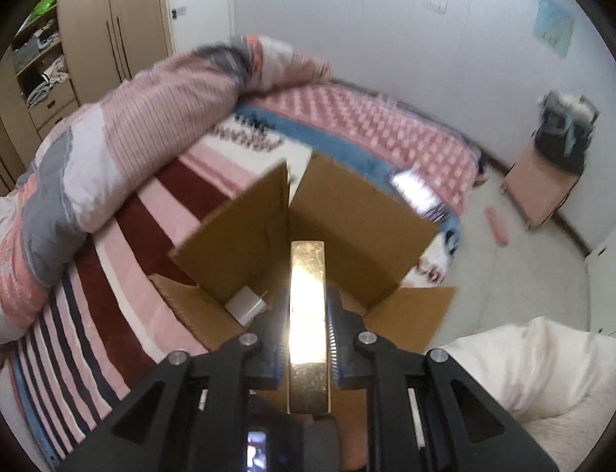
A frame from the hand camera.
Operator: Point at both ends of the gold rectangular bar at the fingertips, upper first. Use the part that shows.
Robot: (308,240) and (310,414)
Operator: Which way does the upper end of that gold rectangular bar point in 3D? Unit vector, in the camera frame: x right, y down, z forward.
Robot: (-0.01, -0.82, 0.58)
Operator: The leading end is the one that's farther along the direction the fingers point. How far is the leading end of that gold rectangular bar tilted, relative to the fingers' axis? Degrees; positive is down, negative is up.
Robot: -39
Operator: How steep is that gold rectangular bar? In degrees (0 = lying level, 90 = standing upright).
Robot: 2 deg
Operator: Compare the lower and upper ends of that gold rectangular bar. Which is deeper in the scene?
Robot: upper
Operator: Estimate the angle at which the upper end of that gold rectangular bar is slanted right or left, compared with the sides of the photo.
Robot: left by 1 deg
